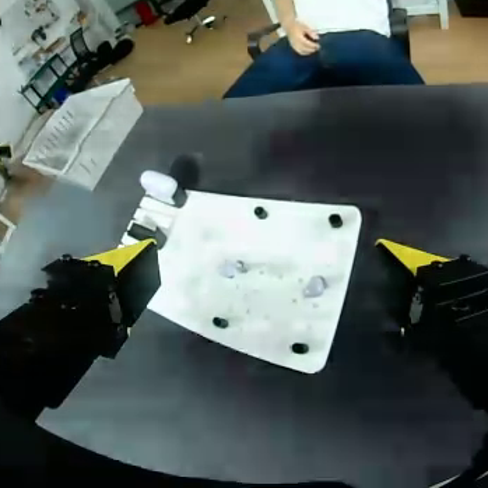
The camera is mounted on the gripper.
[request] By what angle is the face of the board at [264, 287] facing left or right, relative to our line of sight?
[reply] left by 24 deg
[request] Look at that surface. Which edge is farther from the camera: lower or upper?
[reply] upper
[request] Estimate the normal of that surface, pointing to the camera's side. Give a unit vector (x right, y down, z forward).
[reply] [-0.45, -0.37, -0.81]
